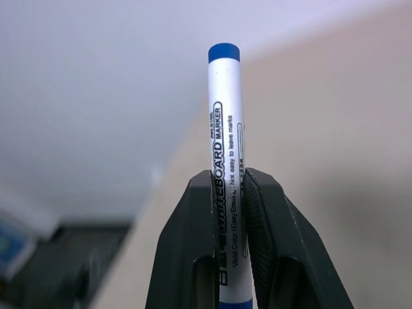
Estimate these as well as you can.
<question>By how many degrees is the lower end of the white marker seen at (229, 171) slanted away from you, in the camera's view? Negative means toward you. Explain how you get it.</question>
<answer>Ends: lower (236, 308); upper (221, 43)
Axis, upper to lower (right, down, forward): [0.05, 0.99, -0.10]
Result: -2</answer>
